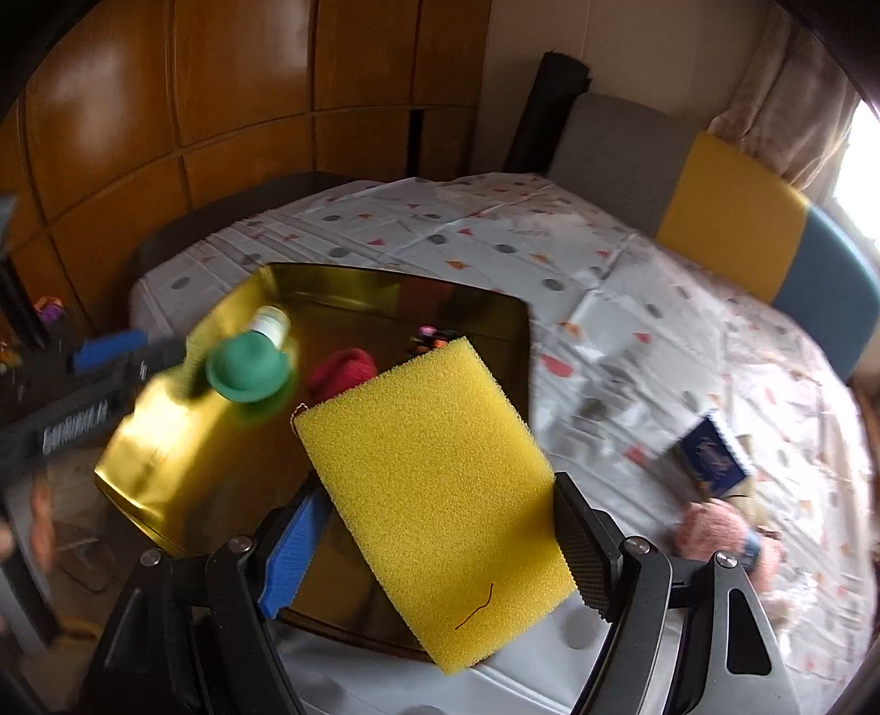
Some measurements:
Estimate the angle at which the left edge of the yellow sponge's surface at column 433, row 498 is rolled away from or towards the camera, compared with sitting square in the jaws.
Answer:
8° towards.
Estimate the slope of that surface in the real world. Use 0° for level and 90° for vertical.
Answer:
20°.
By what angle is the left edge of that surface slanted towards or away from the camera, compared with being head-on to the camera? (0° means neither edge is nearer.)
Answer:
7° towards.
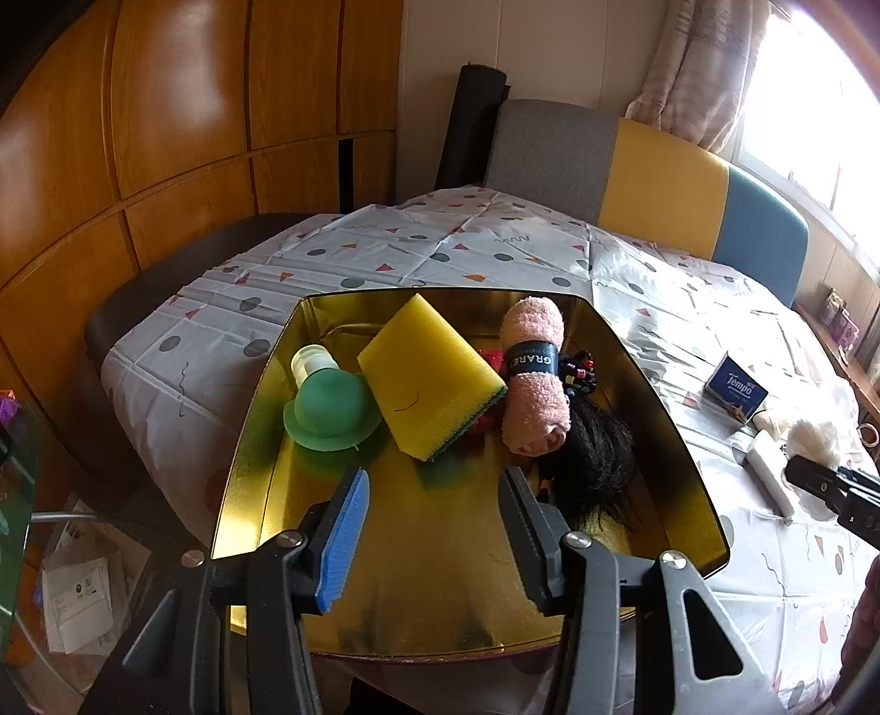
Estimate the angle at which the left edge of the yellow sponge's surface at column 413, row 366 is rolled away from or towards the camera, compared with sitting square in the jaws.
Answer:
37° away.
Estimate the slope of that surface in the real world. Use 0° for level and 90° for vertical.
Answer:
41°.
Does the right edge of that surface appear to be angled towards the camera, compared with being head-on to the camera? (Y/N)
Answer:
Y
